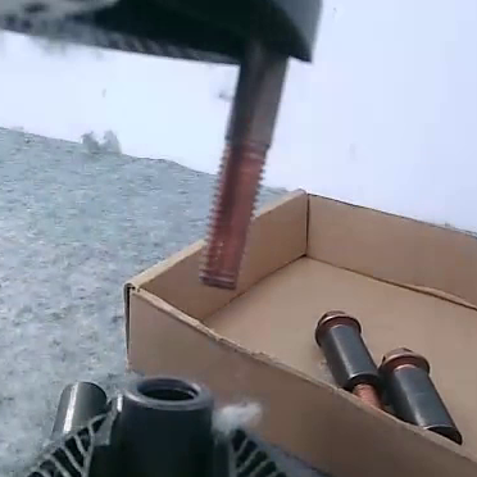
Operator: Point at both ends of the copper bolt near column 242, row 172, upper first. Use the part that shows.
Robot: column 269, row 45 and column 217, row 287
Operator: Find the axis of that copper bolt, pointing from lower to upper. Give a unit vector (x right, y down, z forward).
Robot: (0.21, -0.98, -0.03)
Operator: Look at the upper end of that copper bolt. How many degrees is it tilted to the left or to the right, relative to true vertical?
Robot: right by 9°
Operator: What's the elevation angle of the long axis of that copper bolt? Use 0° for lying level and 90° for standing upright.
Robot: 66°
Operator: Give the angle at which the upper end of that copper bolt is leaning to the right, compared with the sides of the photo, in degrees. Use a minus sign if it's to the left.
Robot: 12
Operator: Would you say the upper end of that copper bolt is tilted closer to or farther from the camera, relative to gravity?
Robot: farther
